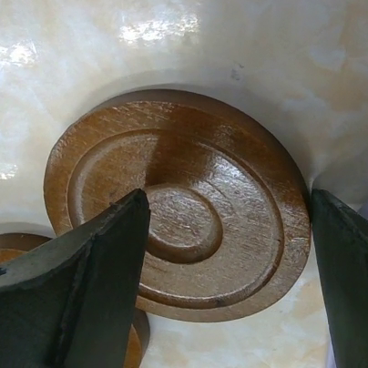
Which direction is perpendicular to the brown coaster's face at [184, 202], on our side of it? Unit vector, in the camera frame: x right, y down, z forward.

(-0.29, 0.51, -0.81)

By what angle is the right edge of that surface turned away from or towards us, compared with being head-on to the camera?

Towards us by 20°

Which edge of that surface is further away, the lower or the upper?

The lower edge

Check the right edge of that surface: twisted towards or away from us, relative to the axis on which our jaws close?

Towards us

